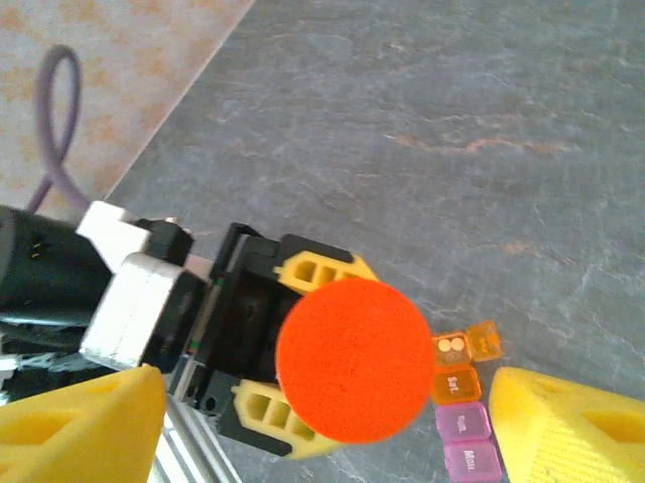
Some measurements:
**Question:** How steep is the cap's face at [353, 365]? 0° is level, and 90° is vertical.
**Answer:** 29°

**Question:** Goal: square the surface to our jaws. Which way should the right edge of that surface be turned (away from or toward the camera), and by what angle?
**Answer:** Turn it toward the camera by 3°

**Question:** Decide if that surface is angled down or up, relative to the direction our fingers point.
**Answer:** Up

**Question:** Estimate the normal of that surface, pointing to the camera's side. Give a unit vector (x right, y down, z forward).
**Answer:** x=0.05, y=-0.28, z=-0.96

